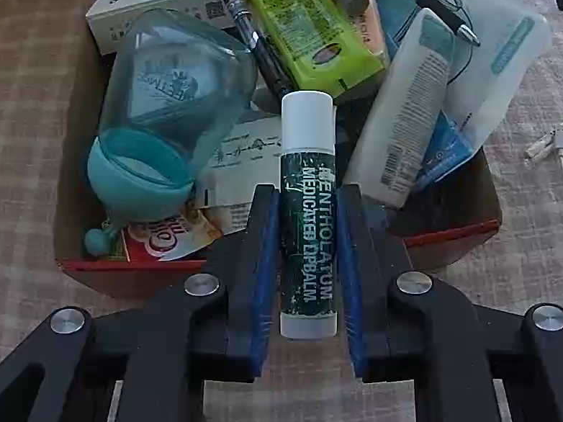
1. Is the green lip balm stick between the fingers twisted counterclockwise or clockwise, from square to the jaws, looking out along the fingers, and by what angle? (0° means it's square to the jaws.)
Clockwise by 1 degree
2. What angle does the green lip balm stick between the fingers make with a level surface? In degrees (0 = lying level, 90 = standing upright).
15 degrees
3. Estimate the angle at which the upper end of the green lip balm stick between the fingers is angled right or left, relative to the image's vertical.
Right by 1 degree
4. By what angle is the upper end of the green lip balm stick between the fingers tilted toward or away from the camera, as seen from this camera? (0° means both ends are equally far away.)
Away by 6 degrees
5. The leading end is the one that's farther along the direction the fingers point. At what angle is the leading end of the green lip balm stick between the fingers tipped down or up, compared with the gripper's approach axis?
Up by 52 degrees
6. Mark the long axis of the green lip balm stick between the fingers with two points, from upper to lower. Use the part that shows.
column 310, row 91 and column 307, row 340
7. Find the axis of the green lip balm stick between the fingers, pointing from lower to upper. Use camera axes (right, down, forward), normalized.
(0.03, -0.99, 0.10)
